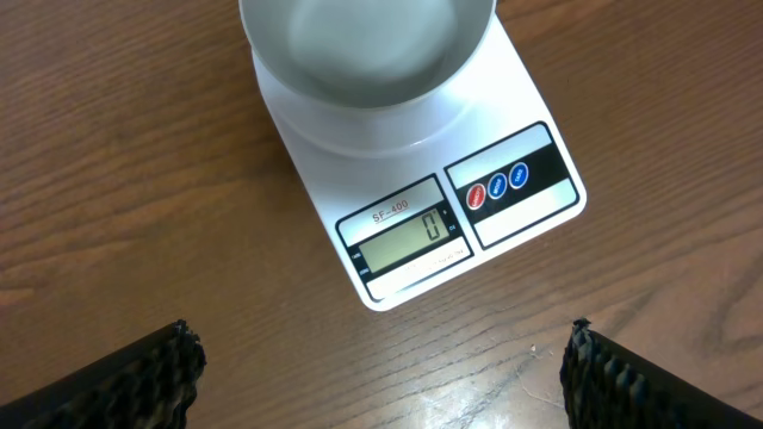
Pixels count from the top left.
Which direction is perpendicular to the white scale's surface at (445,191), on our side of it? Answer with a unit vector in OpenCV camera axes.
(0.00, 0.00, -1.00)
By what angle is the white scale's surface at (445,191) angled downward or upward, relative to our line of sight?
4° up
